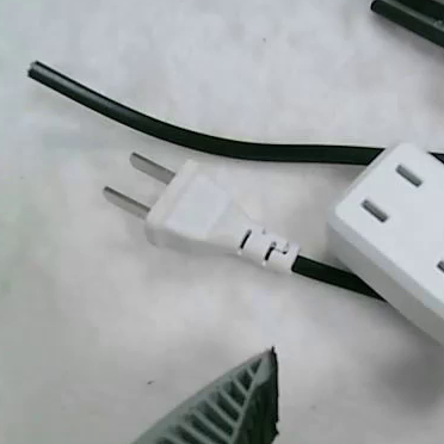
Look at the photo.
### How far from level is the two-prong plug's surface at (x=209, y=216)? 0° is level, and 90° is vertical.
19°

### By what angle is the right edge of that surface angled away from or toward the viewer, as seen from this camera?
away by 1°

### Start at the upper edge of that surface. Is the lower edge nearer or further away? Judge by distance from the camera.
nearer

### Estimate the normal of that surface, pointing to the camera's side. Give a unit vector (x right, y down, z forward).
[0.04, -0.29, -0.95]

